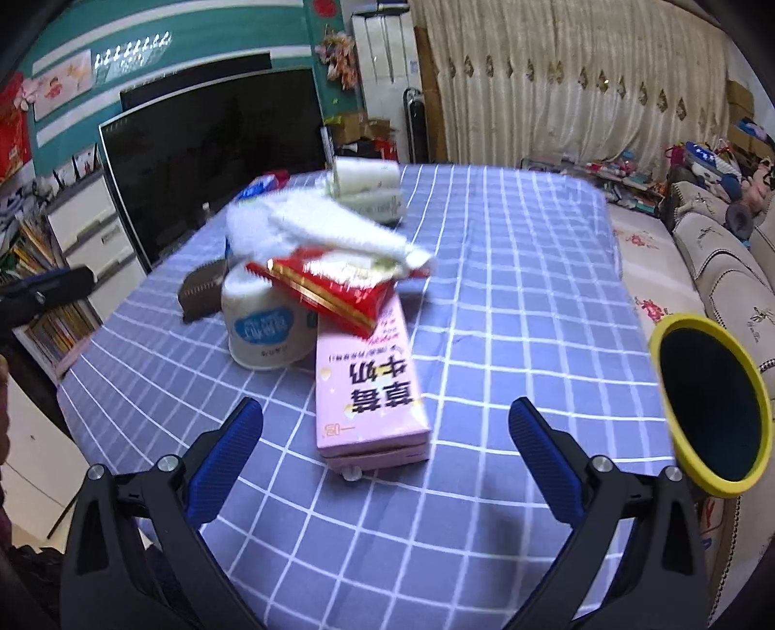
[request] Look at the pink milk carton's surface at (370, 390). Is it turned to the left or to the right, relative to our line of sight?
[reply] left
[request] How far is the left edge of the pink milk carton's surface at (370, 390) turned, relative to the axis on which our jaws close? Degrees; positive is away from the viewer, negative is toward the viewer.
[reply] 8
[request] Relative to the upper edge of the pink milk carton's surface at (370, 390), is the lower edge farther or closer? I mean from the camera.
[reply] closer
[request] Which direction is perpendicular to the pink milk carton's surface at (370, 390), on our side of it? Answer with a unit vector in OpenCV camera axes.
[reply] (-0.12, -0.72, -0.68)
